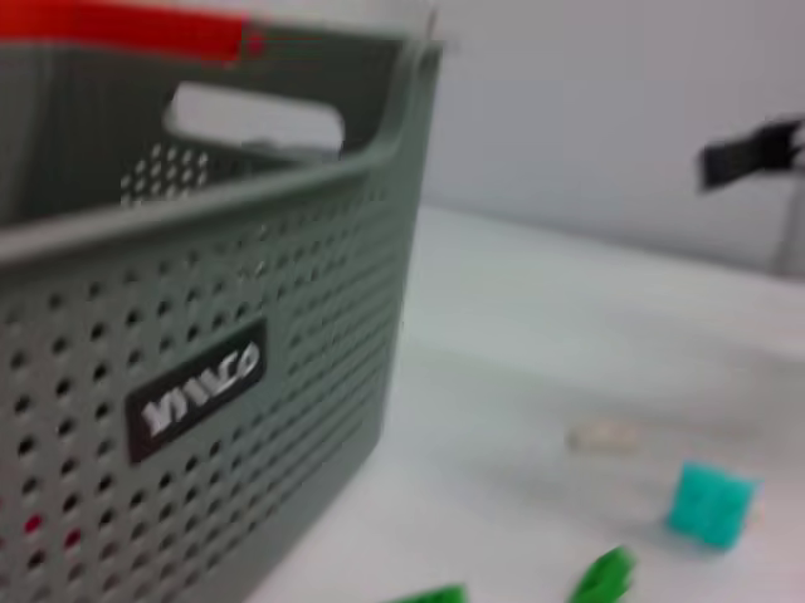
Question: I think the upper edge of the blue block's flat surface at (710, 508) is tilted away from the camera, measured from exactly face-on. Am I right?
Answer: no

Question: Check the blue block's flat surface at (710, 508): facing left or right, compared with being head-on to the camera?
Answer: left

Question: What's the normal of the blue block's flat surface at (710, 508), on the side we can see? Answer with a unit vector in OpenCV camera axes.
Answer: (-0.49, 0.21, -0.85)

